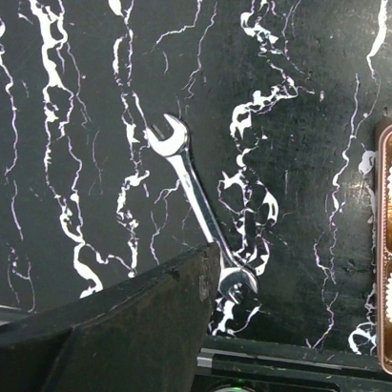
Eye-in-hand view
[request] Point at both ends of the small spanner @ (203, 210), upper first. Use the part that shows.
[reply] (158, 115) and (246, 299)
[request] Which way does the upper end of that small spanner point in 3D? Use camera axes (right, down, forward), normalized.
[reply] [-0.40, -0.90, -0.16]
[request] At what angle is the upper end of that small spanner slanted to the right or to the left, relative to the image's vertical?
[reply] 26° left
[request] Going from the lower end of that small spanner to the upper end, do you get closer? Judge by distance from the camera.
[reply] Yes
